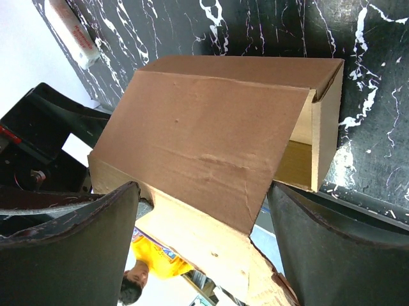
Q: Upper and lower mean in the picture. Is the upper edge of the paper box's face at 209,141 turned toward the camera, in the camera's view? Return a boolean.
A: False
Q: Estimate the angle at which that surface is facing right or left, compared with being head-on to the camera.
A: 29 deg left.
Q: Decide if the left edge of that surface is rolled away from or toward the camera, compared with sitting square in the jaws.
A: Away from the camera.
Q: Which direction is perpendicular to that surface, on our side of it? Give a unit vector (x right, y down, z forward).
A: (-0.45, -0.44, -0.78)
